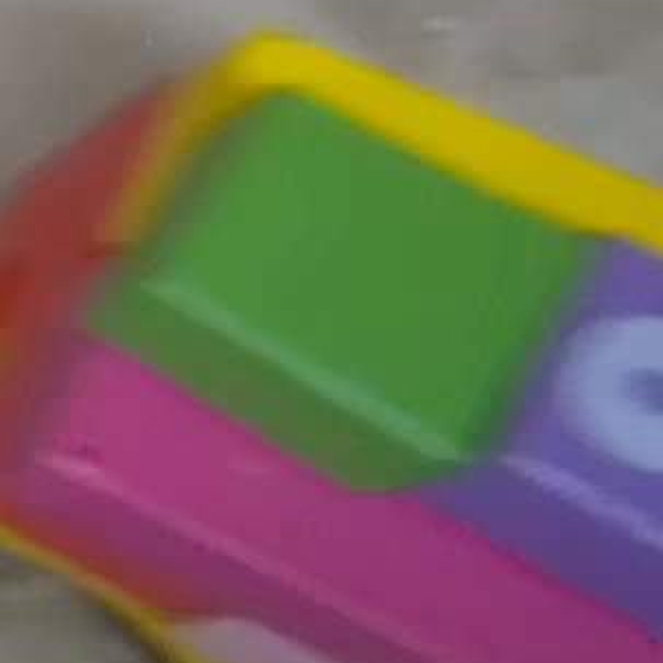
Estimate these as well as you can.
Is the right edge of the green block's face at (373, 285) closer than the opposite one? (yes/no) No.
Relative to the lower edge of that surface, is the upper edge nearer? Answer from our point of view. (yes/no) No.
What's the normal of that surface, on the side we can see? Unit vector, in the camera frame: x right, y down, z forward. x=0.53, y=-0.32, z=-0.79
